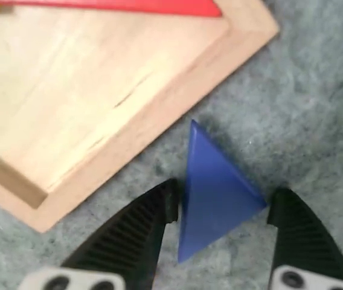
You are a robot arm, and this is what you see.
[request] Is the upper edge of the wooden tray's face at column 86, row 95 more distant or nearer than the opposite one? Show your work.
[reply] Normal (right, down, forward): [-0.11, 0.43, -0.90]
Result: Nearer.
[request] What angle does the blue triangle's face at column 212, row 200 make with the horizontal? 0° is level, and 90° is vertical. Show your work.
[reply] Normal (right, down, forward): [-0.10, 0.41, -0.91]
Up: [-0.07, 0.44, -0.89]
Result: 2 degrees.
